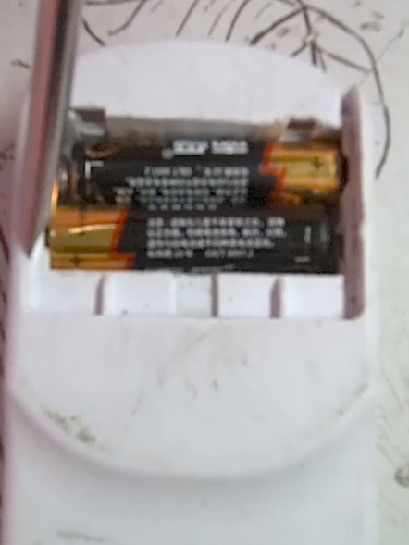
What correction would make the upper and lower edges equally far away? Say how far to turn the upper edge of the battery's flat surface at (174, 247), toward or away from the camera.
Turn it toward the camera by 13 deg

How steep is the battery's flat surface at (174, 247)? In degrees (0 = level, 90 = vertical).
2 deg

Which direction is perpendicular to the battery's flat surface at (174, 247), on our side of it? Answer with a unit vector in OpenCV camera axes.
x=0.02, y=-0.19, z=-0.98

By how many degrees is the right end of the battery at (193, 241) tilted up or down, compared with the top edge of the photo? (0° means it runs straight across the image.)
Down by 1 deg

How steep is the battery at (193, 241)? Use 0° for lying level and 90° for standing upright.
1 deg

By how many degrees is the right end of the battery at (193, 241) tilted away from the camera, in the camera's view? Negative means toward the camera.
0

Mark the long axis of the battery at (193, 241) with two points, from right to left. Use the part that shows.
(339, 244) and (46, 237)

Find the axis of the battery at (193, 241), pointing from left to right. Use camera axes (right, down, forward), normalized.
x=1.00, y=0.02, z=0.03

